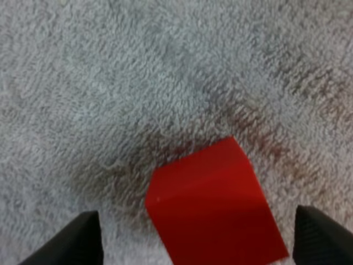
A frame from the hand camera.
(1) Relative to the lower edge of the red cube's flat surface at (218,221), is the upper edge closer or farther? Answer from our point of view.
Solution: closer
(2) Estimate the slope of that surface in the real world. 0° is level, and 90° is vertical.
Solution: 4°
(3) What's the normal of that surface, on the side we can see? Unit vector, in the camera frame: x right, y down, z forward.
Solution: [-0.05, 0.22, -0.98]
